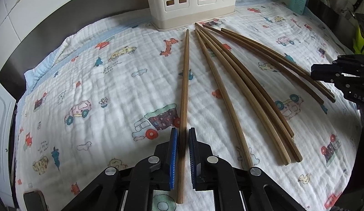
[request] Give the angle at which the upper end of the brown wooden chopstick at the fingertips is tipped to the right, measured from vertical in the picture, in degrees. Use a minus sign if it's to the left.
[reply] 3
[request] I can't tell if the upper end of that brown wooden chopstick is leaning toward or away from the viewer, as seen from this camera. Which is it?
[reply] away
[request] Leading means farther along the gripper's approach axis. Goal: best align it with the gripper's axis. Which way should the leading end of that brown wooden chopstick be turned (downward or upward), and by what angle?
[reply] turn it down by 42°
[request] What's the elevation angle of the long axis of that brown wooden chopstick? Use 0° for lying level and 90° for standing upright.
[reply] 1°
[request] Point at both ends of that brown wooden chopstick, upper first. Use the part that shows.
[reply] (187, 29) and (179, 203)
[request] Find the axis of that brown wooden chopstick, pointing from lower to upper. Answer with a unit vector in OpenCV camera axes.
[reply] x=0.05, y=-0.87, z=0.48
